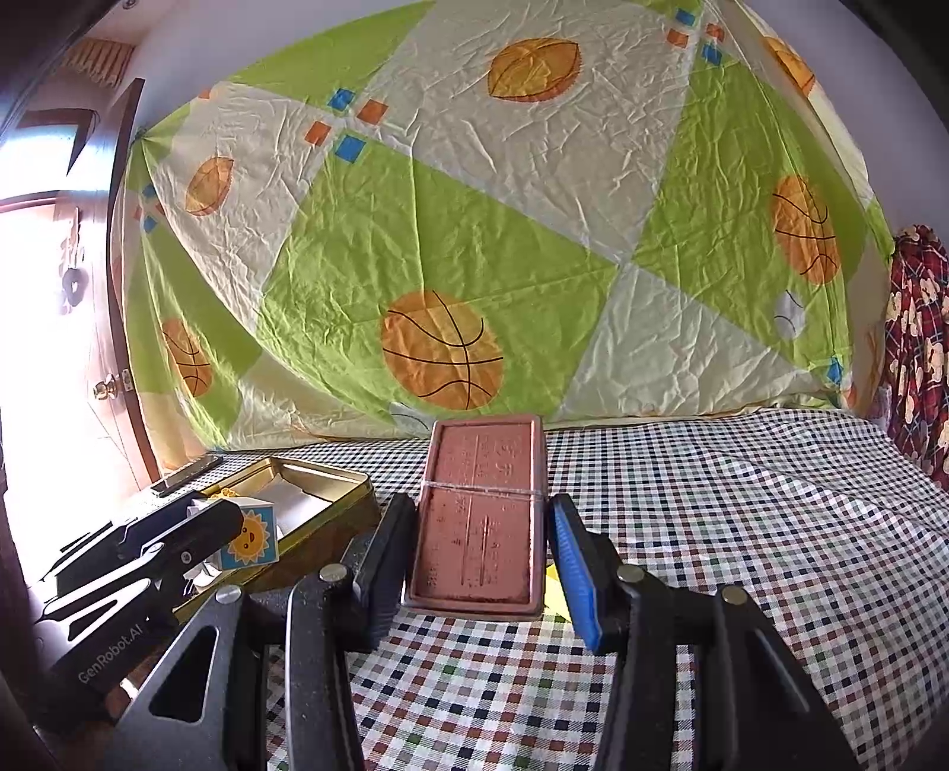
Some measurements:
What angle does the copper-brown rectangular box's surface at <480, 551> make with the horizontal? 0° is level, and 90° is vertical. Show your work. Normal (right, down, forward): [-0.16, -0.66, -0.73]
Up: [-0.15, -0.96, -0.23]
Result: 34°
